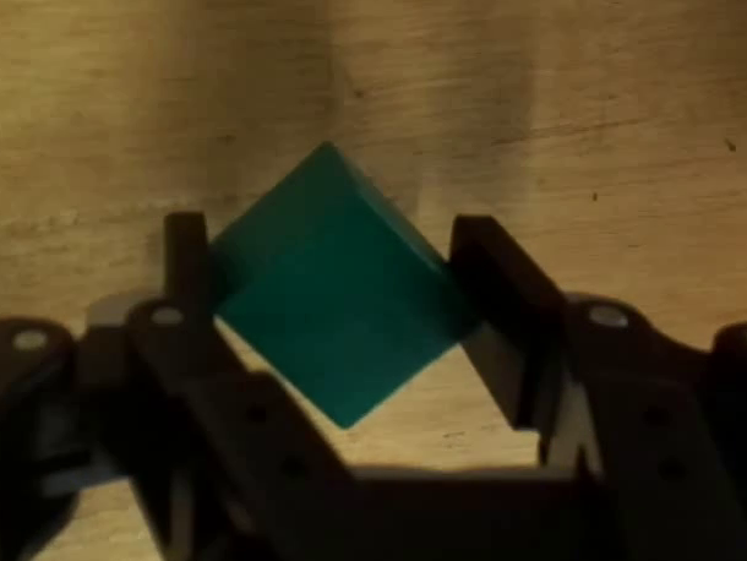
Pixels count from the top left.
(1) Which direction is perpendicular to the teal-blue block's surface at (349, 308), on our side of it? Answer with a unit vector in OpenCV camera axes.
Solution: x=0.23, y=0.42, z=-0.88
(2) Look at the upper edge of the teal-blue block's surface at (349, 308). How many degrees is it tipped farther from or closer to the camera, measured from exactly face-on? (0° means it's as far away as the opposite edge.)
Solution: Closer to the camera by 27°
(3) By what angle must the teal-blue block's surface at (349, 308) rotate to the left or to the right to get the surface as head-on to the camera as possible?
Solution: Turn it to the left by 13°
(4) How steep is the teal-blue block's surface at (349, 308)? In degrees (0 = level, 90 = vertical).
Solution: 8°
